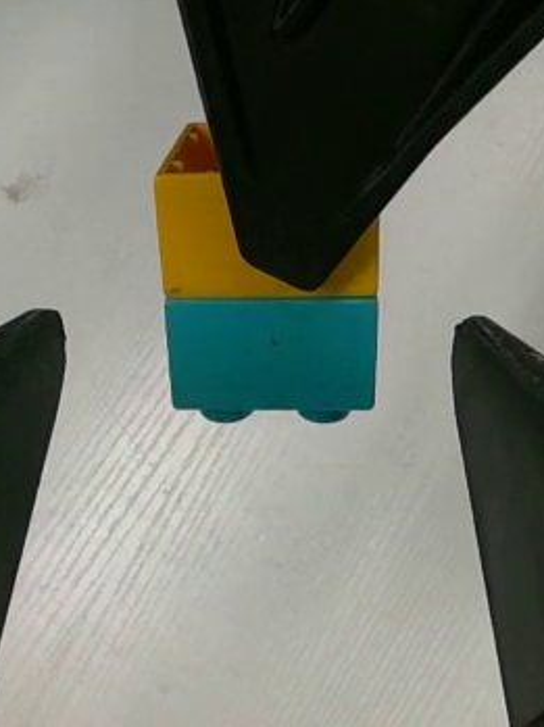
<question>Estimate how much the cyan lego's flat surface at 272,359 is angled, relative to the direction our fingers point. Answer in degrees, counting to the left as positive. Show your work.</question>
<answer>Normal (right, down, forward): [-0.07, 0.48, -0.87]
Fingers: [0.01, -0.86, 0.51]
Result: 4</answer>
